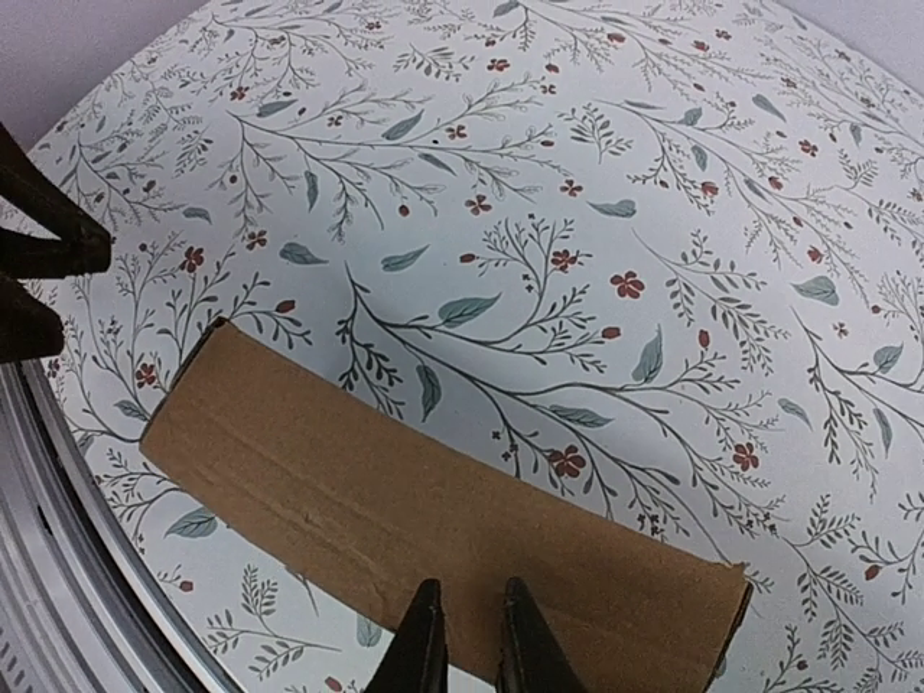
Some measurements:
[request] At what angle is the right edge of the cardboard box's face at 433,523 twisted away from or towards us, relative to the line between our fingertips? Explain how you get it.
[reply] Normal (right, down, forward): (-0.07, -0.40, -0.91)
Line between the fingertips: (1.00, -0.02, -0.01)
Result: 3° towards us.
